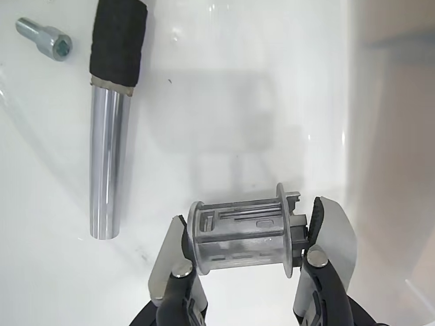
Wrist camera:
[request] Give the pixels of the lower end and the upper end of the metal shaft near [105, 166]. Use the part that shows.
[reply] [103, 239] and [110, 90]
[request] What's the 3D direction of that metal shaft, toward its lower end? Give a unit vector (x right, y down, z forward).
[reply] (-0.28, 0.89, 0.35)
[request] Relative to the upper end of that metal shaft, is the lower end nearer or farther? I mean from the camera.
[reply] farther
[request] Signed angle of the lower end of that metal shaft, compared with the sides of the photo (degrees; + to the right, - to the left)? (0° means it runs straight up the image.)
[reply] -3
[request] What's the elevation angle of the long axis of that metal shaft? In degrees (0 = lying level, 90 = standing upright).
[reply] 1°
